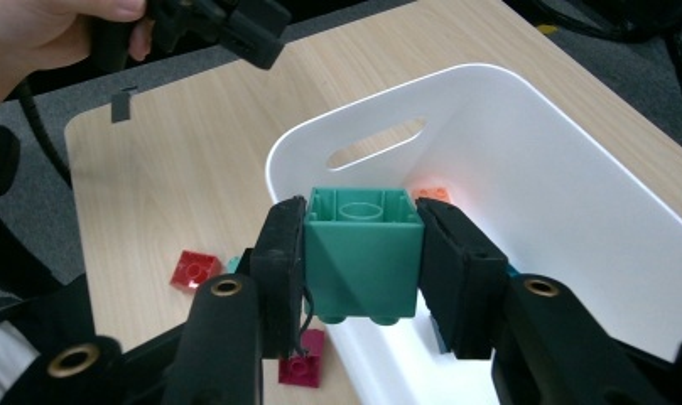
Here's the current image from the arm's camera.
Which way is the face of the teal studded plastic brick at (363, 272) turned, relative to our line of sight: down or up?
Down.

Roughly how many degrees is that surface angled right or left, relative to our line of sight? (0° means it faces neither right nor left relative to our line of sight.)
4° left.

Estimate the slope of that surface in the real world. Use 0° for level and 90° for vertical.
47°.

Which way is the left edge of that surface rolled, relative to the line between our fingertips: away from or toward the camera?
Away from the camera.

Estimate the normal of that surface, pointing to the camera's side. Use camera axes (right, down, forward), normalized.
x=-0.12, y=0.30, z=-0.95

